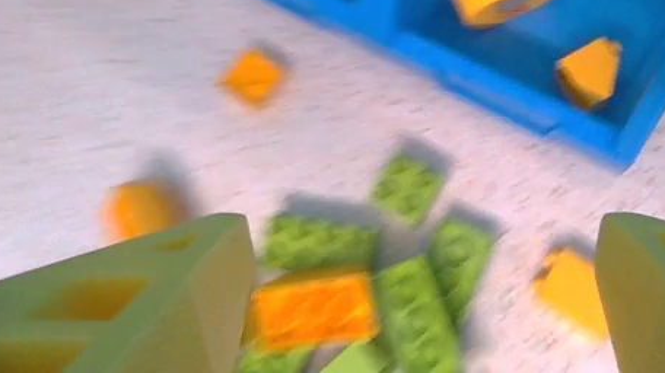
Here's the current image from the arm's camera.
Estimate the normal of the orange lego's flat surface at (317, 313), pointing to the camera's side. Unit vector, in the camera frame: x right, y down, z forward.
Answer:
[-0.36, 0.11, -0.93]
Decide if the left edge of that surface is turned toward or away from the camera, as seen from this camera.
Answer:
Away
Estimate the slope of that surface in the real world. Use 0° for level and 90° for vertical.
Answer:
14 degrees
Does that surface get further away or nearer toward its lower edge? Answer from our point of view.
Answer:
Further away
